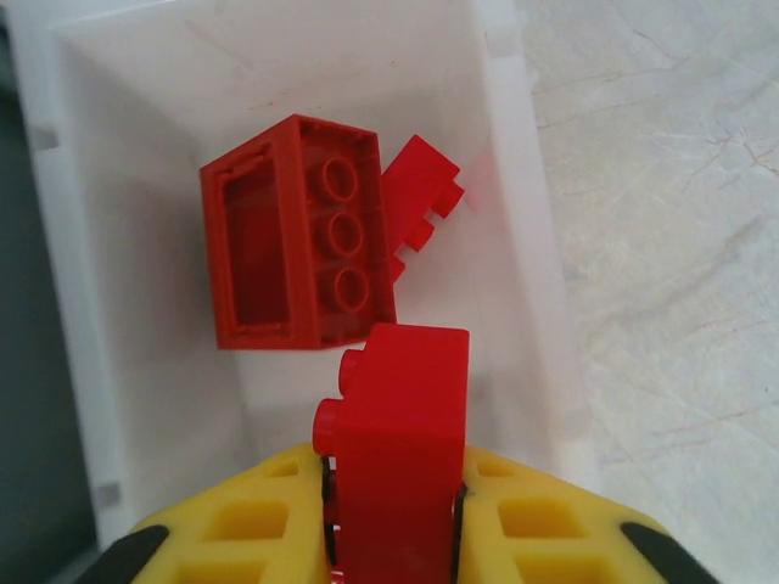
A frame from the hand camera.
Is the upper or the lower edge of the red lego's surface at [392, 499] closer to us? The upper edge
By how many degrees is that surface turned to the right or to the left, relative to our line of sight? 7 deg to the left
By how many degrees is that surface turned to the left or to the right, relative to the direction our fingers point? 6 deg to the left
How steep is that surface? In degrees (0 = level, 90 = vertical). 17 deg
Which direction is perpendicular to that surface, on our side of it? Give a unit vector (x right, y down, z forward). [-0.10, 0.29, -0.95]
